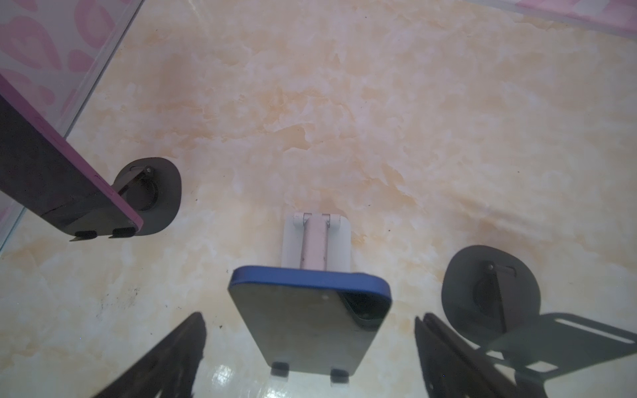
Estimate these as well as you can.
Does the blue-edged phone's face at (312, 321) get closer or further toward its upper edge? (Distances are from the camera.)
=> closer
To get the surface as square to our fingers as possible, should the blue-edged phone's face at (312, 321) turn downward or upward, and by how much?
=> turn it 17° up
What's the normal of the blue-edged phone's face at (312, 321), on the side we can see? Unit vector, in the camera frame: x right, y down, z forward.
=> x=-0.06, y=0.69, z=-0.72
